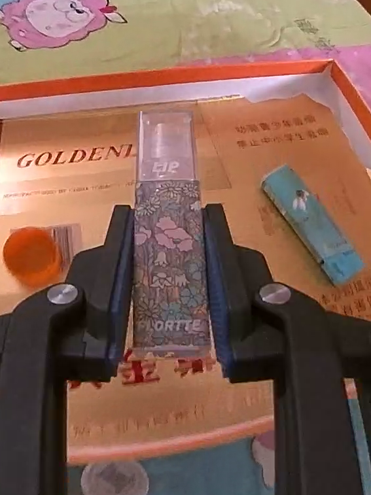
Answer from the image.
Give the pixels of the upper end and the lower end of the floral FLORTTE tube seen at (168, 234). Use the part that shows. (164, 111) and (172, 356)
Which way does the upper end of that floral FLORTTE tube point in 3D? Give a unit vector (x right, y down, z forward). x=-0.05, y=-0.93, z=0.35
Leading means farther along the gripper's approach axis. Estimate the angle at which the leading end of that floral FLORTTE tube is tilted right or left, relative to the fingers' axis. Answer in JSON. {"direction": "left", "degrees": 2}
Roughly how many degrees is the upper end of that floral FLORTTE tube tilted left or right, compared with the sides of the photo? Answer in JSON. {"direction": "left", "degrees": 2}
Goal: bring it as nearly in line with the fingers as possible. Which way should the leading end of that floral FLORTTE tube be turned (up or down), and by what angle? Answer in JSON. {"turn": "down", "degrees": 35}
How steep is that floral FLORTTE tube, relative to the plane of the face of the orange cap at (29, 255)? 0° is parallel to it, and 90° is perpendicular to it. 7 deg
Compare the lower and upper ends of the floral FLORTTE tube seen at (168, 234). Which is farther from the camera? The upper end
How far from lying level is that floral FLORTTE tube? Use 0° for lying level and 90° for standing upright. 4 deg
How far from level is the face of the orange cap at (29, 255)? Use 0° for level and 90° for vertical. 11 deg
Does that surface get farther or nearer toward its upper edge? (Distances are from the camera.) Farther
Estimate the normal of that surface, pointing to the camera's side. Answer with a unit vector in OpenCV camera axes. x=0.16, y=-0.24, z=-0.96
